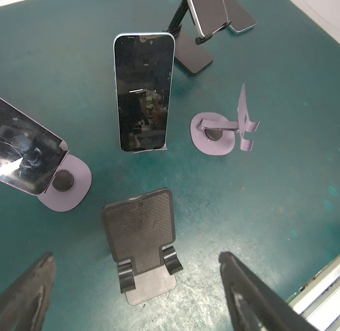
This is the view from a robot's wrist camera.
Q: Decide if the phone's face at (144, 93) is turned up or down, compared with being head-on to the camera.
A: Down
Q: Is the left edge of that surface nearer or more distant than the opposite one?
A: Nearer
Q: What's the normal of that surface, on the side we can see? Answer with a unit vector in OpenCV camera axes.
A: (0.26, 0.62, -0.74)
